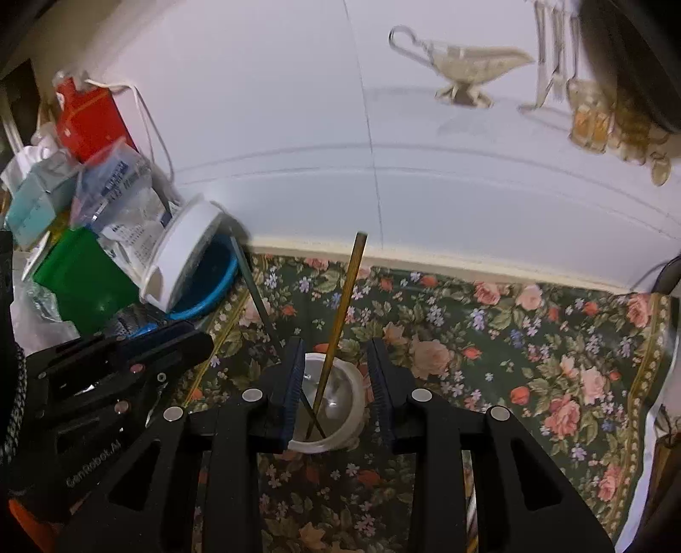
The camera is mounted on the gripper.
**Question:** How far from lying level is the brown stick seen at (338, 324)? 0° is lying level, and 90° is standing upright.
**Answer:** 49 degrees.

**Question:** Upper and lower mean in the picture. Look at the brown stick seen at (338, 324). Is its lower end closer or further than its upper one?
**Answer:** Further.

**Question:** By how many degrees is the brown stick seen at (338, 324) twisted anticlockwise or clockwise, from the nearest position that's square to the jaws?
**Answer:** Clockwise by 13 degrees.

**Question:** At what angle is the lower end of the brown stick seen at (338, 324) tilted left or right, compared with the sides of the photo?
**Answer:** Left by 15 degrees.

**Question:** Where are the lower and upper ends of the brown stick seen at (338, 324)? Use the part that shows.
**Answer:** (313, 415) and (362, 232)

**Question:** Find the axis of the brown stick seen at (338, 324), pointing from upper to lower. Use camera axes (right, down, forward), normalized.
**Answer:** x=-0.23, y=0.94, z=0.26

